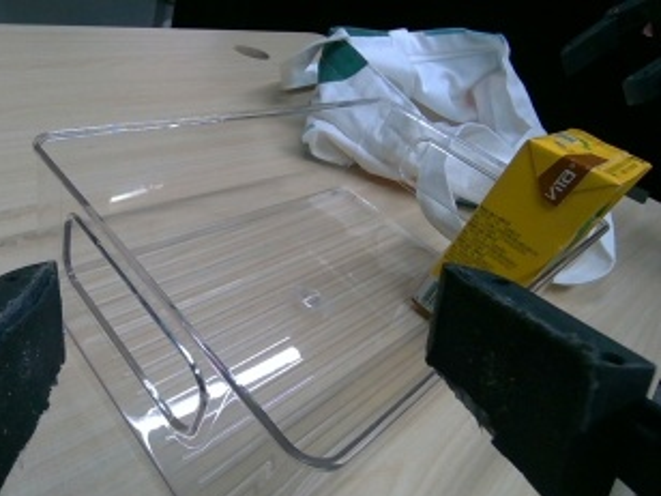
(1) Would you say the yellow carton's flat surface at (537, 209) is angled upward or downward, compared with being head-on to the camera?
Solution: Downward.
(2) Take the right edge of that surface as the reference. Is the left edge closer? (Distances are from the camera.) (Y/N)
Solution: N
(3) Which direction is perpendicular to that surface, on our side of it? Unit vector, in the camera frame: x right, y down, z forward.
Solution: x=-0.56, y=0.23, z=-0.80
